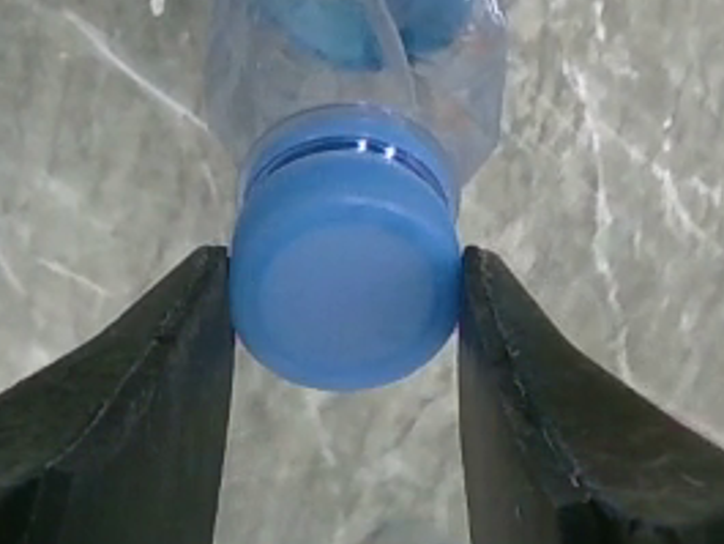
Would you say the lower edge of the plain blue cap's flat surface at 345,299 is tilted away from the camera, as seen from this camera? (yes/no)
Yes

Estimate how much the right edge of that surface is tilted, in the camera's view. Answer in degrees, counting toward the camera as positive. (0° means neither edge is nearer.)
-7

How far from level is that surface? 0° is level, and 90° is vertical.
14°

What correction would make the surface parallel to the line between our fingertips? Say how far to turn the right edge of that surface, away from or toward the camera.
Turn it toward the camera by 8°

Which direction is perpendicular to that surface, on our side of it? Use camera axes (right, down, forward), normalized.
x=0.12, y=0.54, z=-0.83

